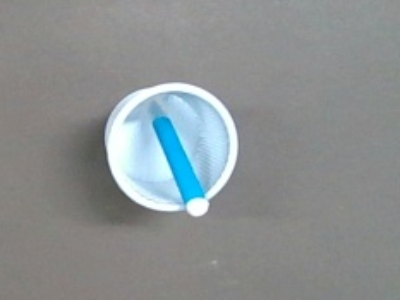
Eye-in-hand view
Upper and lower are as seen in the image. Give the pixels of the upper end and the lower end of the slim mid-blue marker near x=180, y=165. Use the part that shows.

x=158, y=115 and x=202, y=215

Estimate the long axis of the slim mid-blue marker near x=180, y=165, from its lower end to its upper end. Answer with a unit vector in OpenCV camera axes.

(-0.31, -0.65, 0.70)

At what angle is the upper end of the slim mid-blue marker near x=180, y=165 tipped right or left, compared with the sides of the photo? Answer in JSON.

{"direction": "left", "degrees": 24}

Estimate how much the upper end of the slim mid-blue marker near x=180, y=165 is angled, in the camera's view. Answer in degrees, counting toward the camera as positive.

-44

